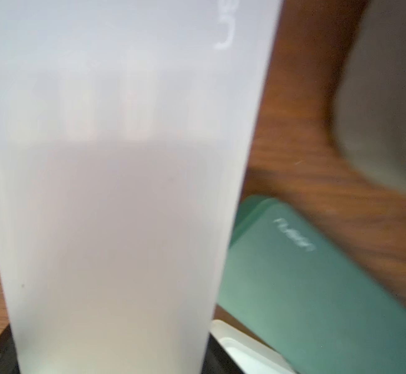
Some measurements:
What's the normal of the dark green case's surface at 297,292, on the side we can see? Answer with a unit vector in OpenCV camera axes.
x=0.31, y=0.20, z=-0.93
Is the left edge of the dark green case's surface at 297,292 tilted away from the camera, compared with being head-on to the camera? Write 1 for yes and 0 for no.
0
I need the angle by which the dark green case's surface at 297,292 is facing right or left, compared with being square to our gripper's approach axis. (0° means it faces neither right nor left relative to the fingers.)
left by 6 deg
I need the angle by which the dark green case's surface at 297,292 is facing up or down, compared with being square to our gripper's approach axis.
up by 13 deg
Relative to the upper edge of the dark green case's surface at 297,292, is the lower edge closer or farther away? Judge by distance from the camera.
farther away
